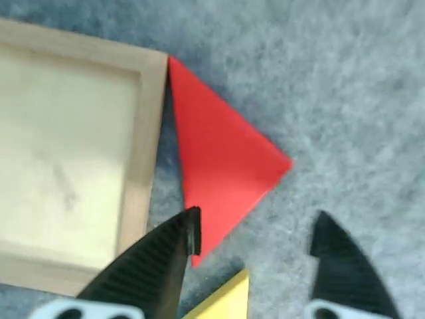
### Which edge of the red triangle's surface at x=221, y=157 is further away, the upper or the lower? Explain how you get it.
Normal (right, down, forward): [-0.08, 0.27, -0.96]
Result: Lower

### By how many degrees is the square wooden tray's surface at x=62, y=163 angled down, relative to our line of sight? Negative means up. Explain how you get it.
Normal (right, down, forward): [-0.06, 0.26, -0.96]
Result: 18

